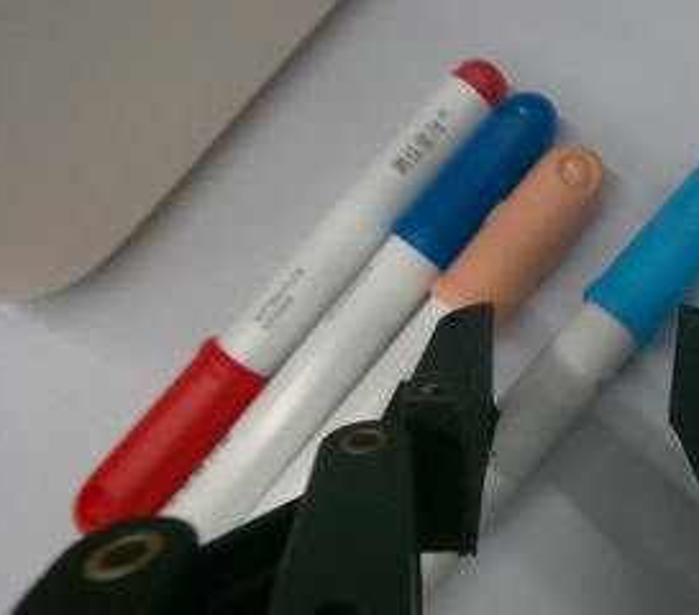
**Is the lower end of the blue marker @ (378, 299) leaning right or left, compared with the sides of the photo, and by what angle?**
left by 39°

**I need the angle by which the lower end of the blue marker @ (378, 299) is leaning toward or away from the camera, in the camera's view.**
away by 1°

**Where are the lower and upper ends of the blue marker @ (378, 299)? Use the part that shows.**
(191, 532) and (542, 97)

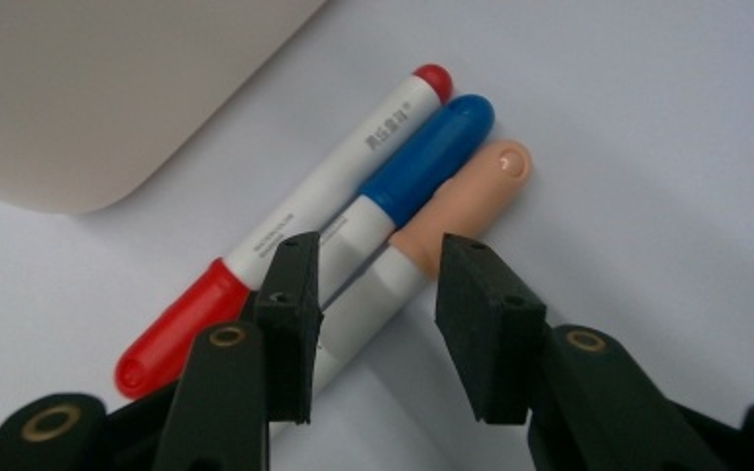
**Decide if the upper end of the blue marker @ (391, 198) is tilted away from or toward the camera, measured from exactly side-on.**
away

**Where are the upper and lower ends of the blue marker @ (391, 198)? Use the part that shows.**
(484, 98) and (305, 291)

